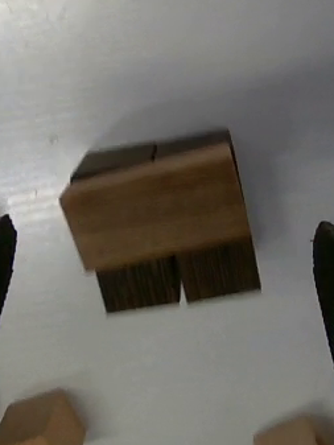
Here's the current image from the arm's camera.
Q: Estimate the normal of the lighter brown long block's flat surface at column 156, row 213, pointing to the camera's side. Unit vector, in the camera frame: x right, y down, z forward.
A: (-0.07, 0.40, -0.91)
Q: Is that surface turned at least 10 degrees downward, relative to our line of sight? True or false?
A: True
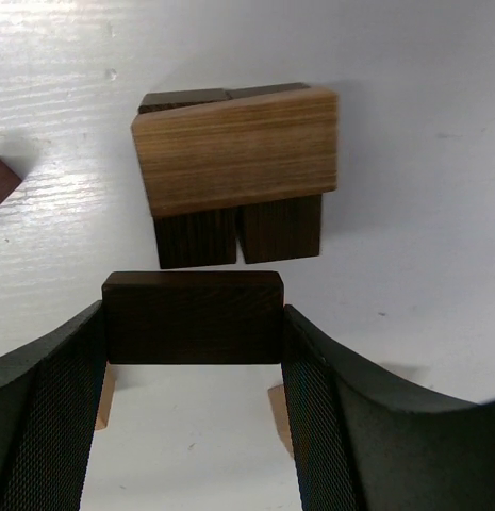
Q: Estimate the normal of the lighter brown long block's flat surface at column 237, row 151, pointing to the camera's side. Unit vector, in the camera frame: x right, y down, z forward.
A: (0.13, 0.47, -0.87)
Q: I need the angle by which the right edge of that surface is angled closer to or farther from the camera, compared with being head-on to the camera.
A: Farther from the camera by 7 degrees
